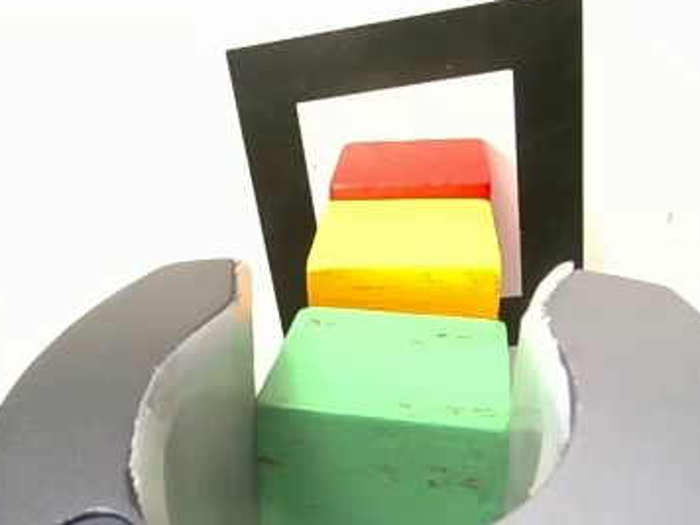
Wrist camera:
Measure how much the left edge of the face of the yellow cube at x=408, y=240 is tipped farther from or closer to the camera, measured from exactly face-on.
2° farther.
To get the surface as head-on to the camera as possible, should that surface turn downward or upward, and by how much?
Turn it 67° down.
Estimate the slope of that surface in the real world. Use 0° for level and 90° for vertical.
89°.
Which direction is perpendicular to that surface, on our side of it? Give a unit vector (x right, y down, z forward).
(-0.05, -0.91, -0.42)
